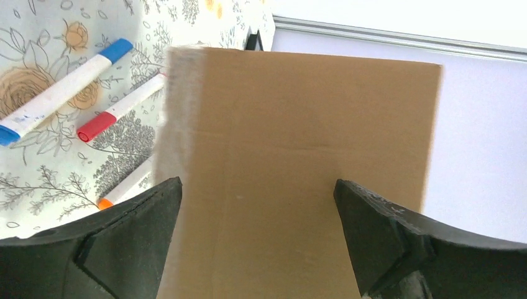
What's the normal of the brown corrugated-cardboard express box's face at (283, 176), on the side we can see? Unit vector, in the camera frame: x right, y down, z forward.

(-0.10, -0.02, -0.99)

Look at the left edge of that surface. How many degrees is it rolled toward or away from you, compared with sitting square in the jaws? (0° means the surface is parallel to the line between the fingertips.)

Away by 6°

